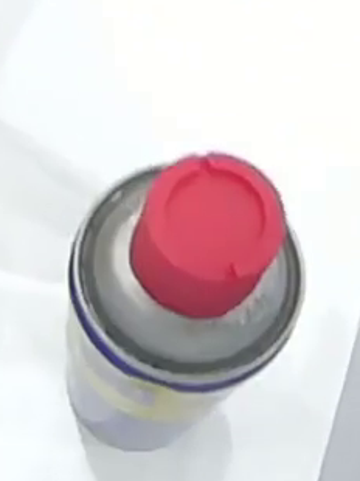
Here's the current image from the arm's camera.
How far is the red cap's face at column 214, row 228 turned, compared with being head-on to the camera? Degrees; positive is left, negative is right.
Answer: -4
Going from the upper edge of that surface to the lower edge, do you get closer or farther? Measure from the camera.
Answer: closer
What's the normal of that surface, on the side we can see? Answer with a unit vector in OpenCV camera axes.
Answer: [0.02, -0.17, -0.98]
